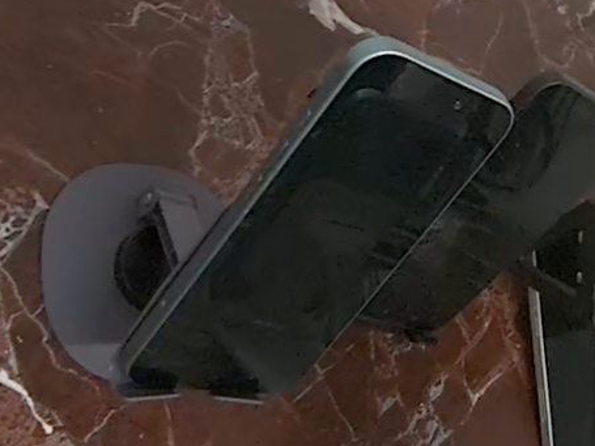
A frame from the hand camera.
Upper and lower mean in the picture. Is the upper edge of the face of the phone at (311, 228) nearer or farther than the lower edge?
Nearer
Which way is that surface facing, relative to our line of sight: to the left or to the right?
Right
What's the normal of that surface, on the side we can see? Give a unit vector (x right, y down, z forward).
x=0.29, y=0.70, z=-0.65
